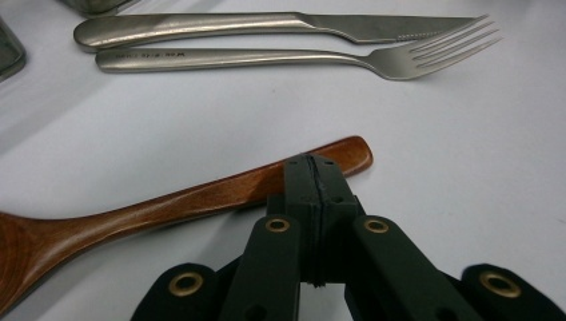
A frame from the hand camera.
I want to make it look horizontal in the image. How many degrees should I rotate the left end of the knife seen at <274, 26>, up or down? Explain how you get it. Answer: Ends: left <71, 25>; right <469, 29>
Result: turn it 1° down
